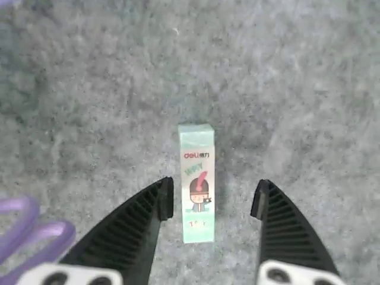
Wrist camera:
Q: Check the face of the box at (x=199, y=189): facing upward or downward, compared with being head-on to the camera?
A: Down.
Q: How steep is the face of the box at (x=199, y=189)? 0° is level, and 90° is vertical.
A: 3 degrees.
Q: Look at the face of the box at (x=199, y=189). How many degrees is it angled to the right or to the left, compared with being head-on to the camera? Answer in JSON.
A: {"direction": "right", "degrees": 4}
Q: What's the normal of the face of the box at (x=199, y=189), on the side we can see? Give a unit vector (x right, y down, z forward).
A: x=0.02, y=0.29, z=-0.96
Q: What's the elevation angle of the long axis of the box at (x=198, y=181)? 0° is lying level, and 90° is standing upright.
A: 1 degree.
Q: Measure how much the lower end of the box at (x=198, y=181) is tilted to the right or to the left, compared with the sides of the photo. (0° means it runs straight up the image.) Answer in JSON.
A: {"direction": "right", "degrees": 1}
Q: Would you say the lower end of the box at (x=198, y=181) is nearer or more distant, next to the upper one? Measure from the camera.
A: More distant.
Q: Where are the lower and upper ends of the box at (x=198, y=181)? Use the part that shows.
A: (x=199, y=242) and (x=197, y=124)
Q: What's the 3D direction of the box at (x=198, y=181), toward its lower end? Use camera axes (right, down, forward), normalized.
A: x=0.02, y=0.96, z=0.28
